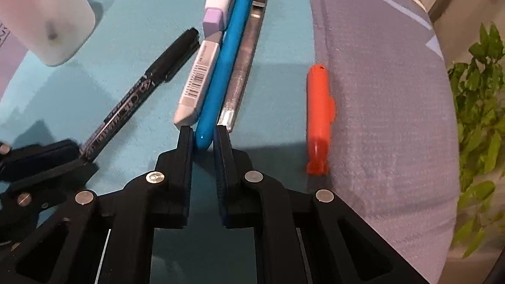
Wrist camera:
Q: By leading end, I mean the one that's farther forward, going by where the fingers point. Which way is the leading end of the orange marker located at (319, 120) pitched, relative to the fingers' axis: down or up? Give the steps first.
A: Ends: upper (318, 64); lower (315, 175)
Axis, lower to upper (right, down, forward): x=0.12, y=-0.97, z=0.19
Fingers: x=-0.20, y=-0.53, z=0.83
Result: up
